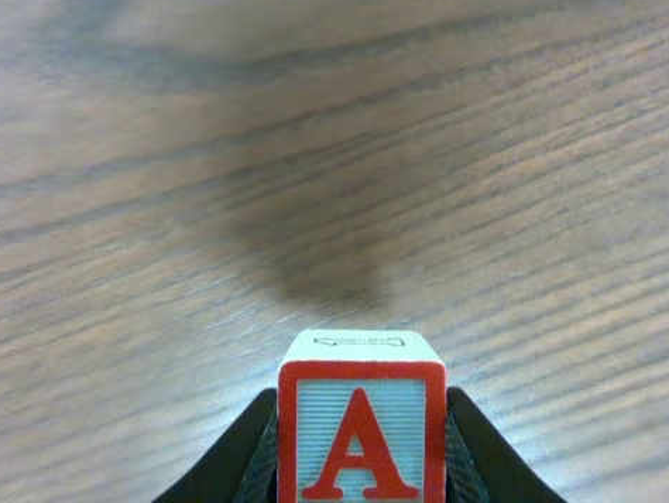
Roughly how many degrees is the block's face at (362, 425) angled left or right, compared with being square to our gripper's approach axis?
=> right by 2°
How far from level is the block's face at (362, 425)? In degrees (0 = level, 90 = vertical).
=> 7°
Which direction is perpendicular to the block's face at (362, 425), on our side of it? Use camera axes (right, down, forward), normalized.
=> x=-0.02, y=-0.05, z=-1.00
